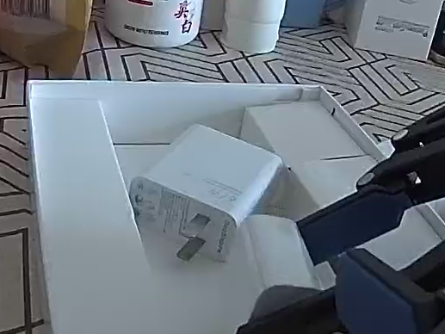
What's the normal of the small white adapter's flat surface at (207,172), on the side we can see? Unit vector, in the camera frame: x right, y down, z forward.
(0.17, -0.82, -0.55)
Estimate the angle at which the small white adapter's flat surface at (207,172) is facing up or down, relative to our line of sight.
56° up
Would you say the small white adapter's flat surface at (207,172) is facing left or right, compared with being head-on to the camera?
right
